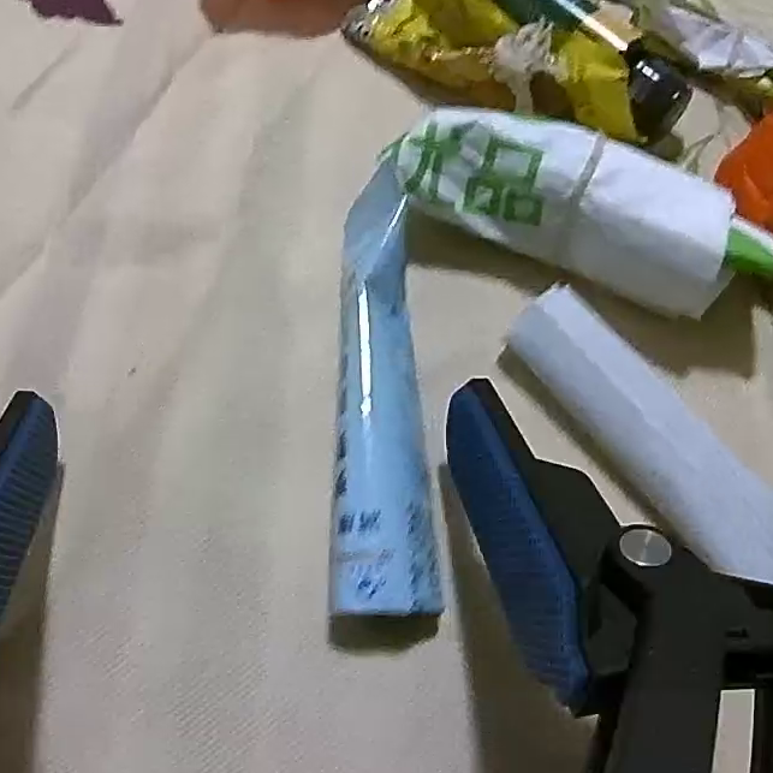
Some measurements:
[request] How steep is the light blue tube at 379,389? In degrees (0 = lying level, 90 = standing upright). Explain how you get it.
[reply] Ends: lower 380,617; upper 370,159
Axis, upper to lower (right, down, forward): [0.03, 0.87, -0.49]
Up: [0.14, -0.46, -0.88]
Result: 2 degrees
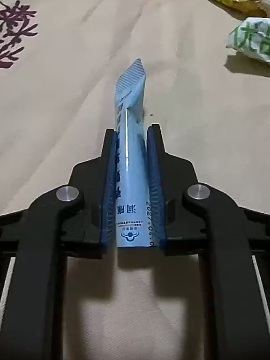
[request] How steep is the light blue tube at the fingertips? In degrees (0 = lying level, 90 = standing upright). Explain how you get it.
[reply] Ends: lower 134,247; upper 128,59
Axis, upper to lower (right, down, forward): [0.03, 0.83, -0.56]
Up: [0.01, -0.34, -0.94]
Result: 14 degrees
